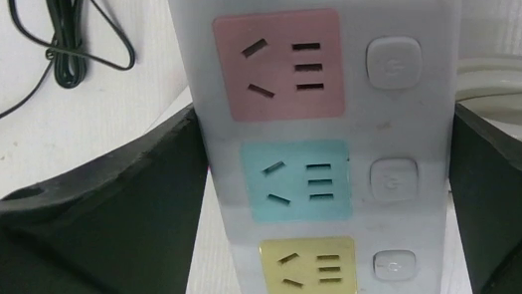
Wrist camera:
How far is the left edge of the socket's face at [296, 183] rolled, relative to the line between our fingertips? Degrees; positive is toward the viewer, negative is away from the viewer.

0

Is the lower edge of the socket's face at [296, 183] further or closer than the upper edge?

Further.

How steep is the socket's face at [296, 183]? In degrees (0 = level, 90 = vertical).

16°.

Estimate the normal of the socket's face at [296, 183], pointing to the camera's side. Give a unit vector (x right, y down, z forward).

x=-0.15, y=0.59, z=-0.79

